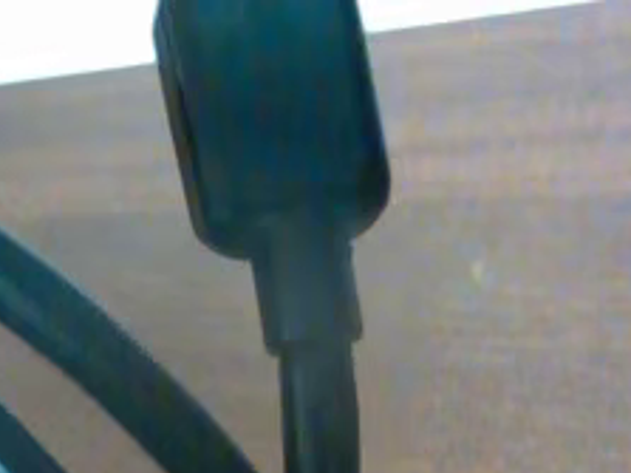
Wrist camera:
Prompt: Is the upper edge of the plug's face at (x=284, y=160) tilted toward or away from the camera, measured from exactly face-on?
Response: away

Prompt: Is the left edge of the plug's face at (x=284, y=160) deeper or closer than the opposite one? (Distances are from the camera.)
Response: closer

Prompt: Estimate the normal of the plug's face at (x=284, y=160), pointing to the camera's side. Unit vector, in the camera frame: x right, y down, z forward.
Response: x=0.21, y=-0.14, z=-0.97

